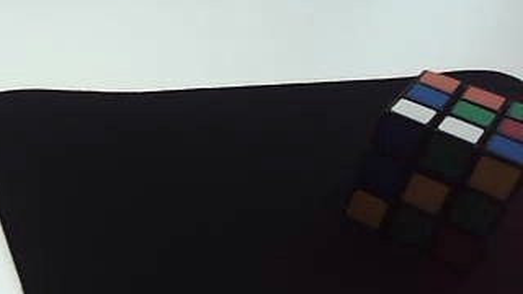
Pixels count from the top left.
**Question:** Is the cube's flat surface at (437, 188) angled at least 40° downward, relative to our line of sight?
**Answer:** no

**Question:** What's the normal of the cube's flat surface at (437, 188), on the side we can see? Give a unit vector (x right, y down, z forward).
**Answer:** x=-0.41, y=0.37, z=-0.83

